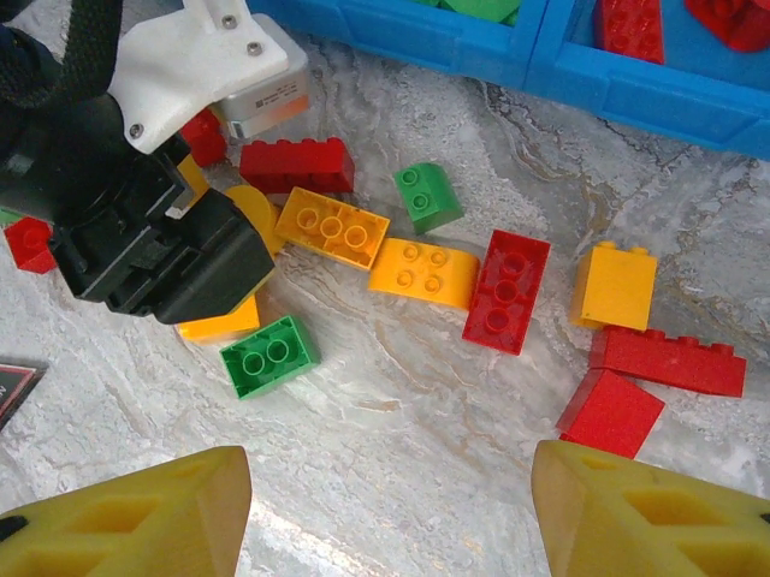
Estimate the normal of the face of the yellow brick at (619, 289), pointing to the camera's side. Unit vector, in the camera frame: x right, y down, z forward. x=-0.16, y=-0.18, z=-0.97
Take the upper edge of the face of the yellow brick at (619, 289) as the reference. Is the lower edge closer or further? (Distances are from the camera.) closer
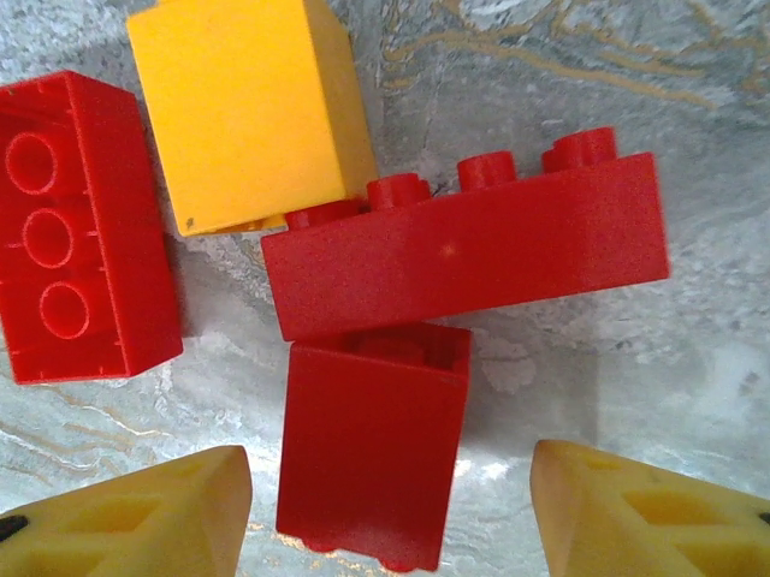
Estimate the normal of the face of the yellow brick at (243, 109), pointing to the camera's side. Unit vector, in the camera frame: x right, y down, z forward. x=-0.20, y=0.14, z=-0.97
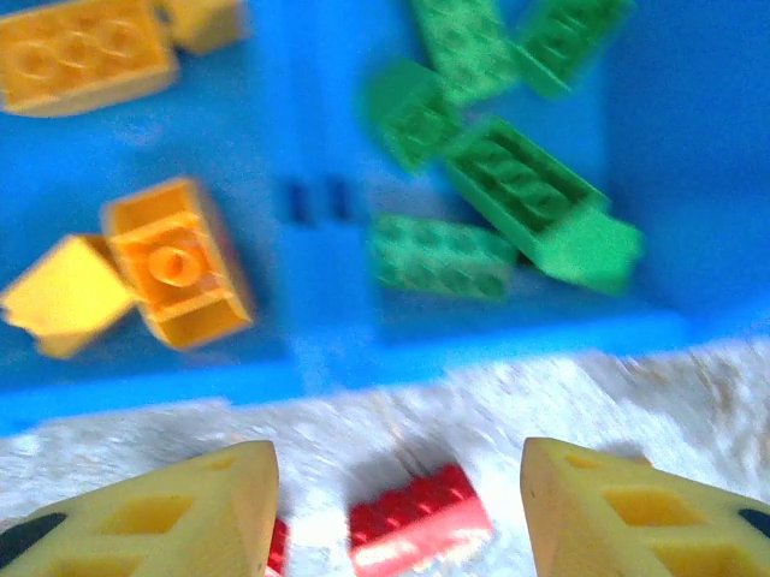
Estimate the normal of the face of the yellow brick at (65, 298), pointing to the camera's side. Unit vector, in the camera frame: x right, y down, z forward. x=0.07, y=0.13, z=-0.99
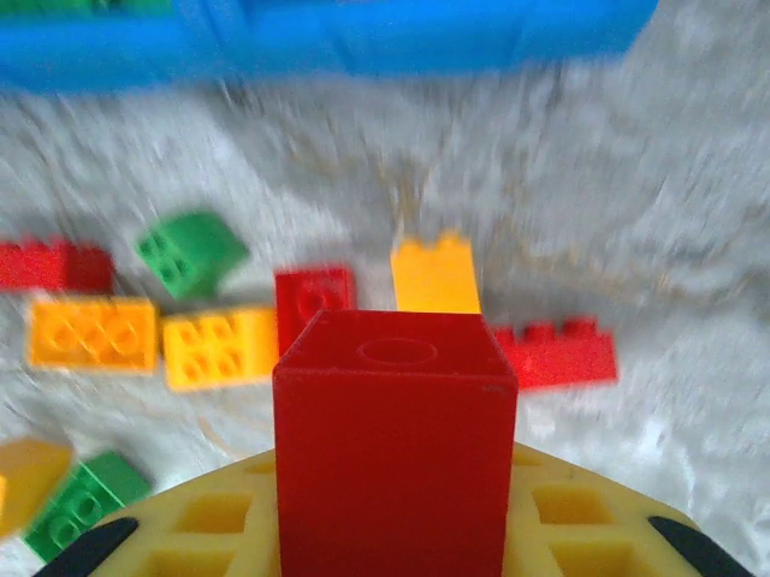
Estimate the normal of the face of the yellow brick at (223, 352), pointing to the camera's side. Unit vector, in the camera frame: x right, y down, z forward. x=-0.09, y=-0.05, z=-1.00
